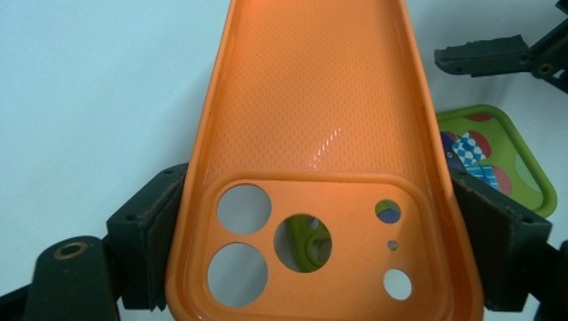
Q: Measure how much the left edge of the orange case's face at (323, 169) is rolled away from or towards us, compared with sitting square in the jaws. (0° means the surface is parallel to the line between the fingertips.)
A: 0 degrees
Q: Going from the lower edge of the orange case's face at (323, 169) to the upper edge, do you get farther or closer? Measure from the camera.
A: farther
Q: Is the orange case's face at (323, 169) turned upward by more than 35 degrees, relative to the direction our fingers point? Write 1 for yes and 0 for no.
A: 1
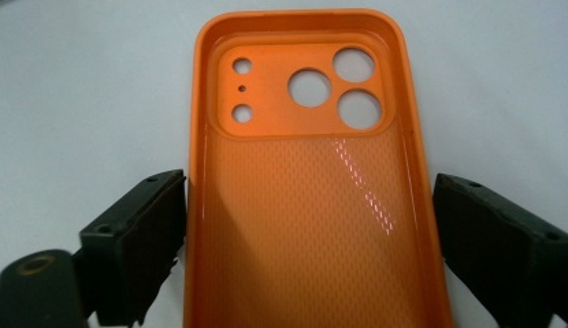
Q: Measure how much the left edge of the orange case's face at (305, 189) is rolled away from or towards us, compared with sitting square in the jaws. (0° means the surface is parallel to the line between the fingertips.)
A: 1 degree away
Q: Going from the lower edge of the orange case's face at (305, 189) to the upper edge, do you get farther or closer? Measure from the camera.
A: farther
